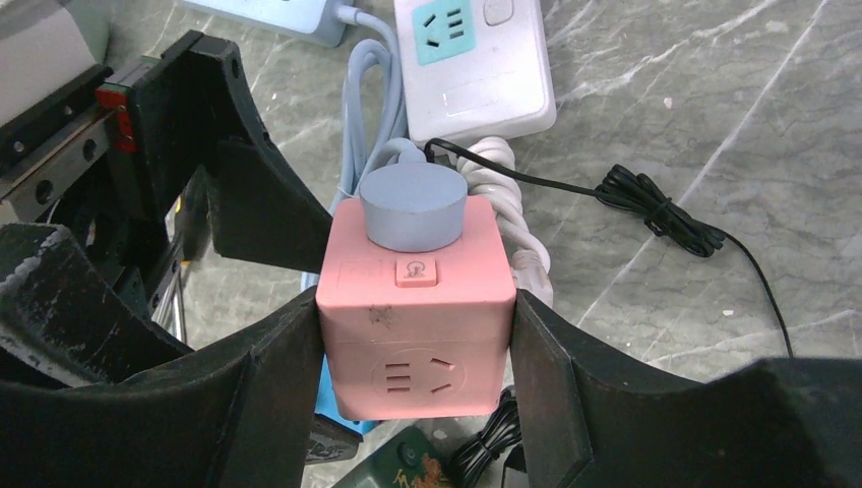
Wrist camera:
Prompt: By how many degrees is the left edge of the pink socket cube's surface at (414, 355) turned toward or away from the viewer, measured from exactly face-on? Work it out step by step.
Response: Normal (right, down, forward): [0.02, 0.52, -0.85]
Result: 0°

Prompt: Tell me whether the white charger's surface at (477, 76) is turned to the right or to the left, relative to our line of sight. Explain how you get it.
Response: Normal (right, down, forward): [-0.42, -0.03, -0.91]
Result: to the left

